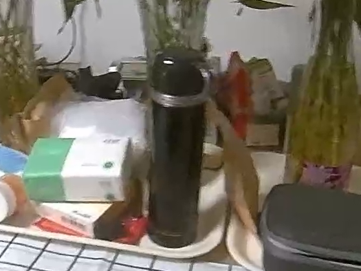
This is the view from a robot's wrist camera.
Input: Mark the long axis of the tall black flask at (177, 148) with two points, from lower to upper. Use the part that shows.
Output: (171, 247) and (180, 49)
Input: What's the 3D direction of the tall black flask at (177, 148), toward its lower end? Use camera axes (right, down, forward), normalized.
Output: x=-0.05, y=0.90, z=0.44
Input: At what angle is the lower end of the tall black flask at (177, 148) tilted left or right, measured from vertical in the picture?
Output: Left by 3°
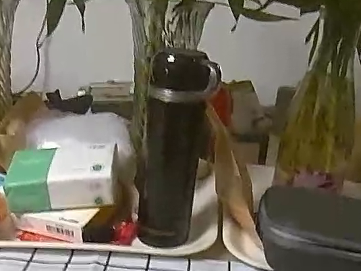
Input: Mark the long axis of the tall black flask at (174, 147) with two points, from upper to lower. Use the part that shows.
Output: (189, 50) and (161, 247)
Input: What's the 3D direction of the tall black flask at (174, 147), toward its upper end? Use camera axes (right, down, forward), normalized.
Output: x=0.13, y=-0.93, z=-0.34
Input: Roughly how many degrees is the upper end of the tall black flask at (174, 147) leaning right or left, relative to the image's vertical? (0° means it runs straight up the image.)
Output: Right by 8°
